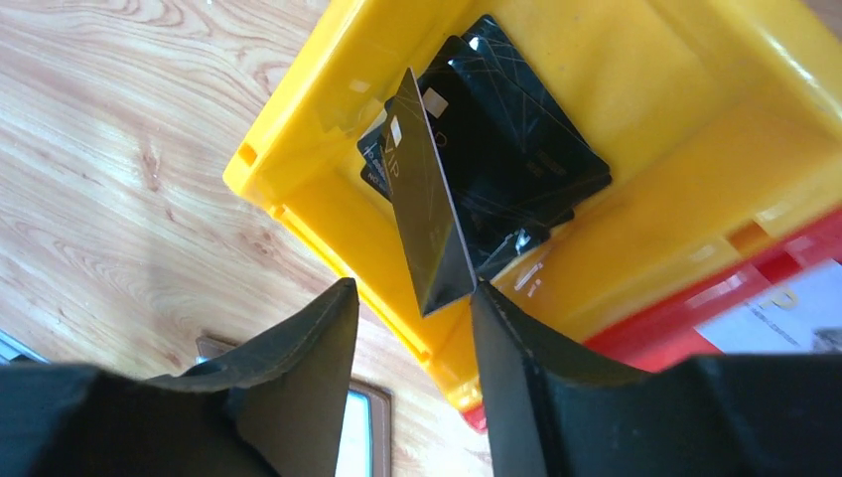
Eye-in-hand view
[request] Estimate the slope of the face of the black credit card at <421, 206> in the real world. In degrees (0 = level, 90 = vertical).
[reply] 44 deg.
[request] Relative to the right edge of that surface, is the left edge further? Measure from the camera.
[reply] Yes.
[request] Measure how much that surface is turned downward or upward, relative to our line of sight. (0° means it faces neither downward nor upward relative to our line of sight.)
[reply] 3 deg up.
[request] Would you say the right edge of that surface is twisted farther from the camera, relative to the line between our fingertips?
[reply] No.
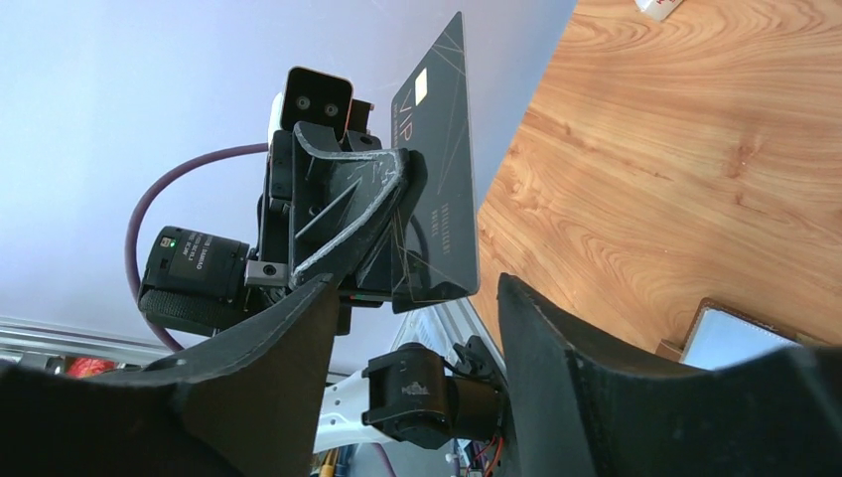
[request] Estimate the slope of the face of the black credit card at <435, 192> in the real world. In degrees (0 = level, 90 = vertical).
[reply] 11 deg.
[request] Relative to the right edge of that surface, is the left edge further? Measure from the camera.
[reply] Yes.
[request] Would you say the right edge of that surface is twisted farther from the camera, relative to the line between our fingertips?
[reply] No.
